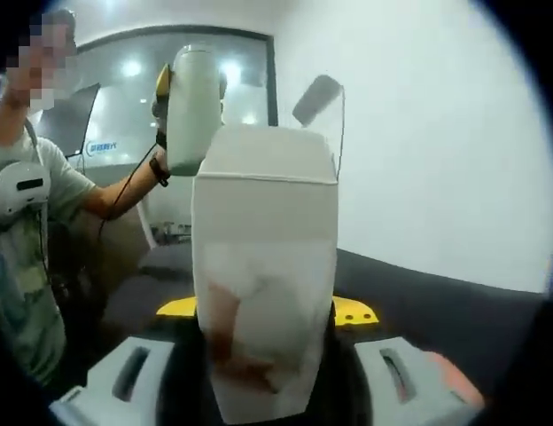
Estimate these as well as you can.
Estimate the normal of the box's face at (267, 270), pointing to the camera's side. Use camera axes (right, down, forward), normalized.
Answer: (0.18, -0.06, -0.98)
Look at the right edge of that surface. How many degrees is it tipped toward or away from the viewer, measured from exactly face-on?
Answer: 8 degrees away from the viewer
